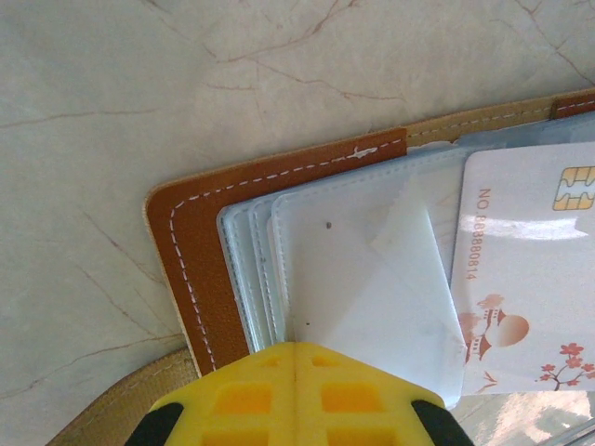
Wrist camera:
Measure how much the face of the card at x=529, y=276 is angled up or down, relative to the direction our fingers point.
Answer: 2° down.
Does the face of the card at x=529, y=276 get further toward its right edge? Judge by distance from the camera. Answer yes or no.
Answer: Yes.
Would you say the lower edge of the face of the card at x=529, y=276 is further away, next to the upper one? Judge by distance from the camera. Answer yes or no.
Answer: Yes.
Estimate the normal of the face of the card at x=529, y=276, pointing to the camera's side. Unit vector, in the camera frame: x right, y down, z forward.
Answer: (0.09, 0.46, -0.88)
